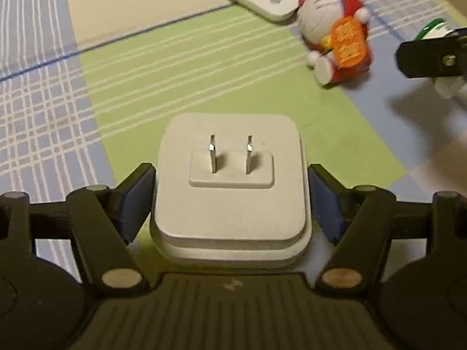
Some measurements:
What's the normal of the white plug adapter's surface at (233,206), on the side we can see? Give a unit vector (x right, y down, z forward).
x=0.00, y=-0.48, z=-0.87
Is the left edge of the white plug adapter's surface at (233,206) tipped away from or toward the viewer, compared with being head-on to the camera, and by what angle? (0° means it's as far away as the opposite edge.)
0°
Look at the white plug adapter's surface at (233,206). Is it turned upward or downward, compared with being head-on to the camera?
up
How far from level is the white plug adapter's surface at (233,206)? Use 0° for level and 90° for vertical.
5°
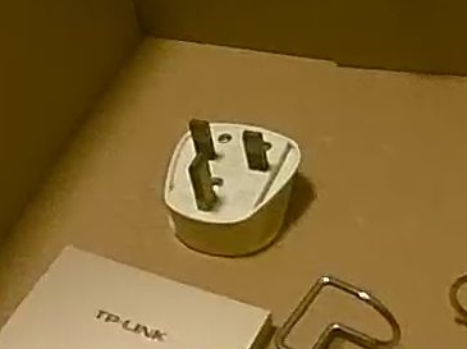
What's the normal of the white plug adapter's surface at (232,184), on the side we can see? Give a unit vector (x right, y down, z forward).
x=-0.12, y=-0.64, z=-0.76
